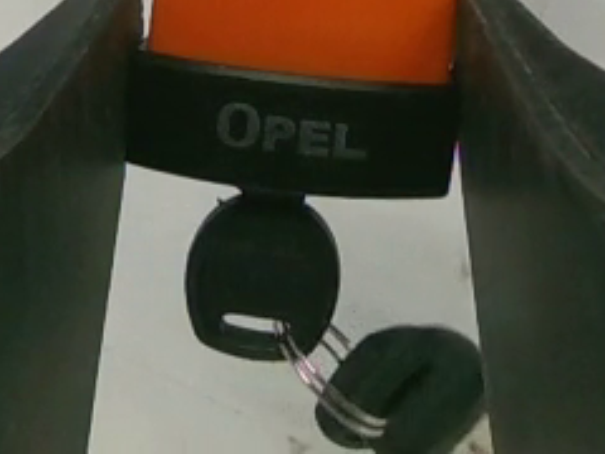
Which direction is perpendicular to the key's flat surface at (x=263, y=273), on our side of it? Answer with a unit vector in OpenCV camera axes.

x=-0.07, y=0.54, z=-0.84

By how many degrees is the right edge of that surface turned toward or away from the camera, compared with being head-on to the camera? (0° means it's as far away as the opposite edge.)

8 degrees toward the camera.

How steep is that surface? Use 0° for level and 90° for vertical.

55 degrees.

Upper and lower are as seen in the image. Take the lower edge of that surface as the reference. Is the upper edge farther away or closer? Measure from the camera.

Closer.

